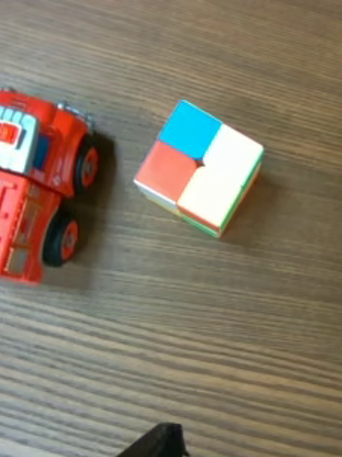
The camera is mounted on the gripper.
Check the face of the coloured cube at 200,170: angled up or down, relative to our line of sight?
Up.

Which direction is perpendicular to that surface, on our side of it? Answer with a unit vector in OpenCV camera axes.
[-0.09, -0.14, -0.99]

